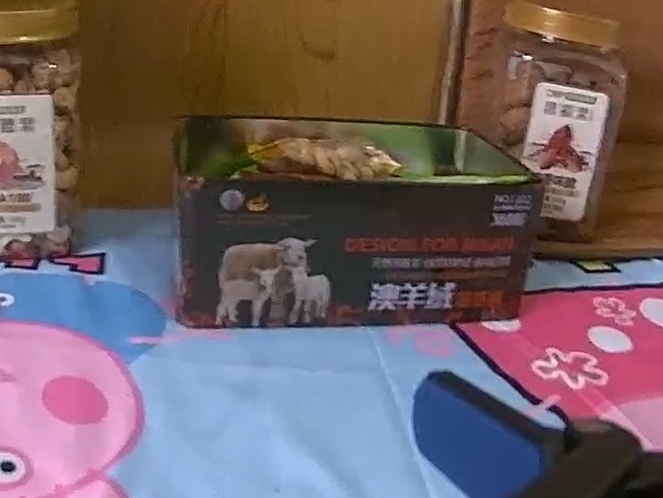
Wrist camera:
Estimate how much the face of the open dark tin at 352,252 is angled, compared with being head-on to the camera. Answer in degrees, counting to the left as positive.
-17
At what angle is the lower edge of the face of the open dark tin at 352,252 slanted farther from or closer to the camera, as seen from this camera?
25° farther from the camera
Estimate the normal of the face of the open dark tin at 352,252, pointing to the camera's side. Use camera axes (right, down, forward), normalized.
[0.24, 0.40, -0.88]
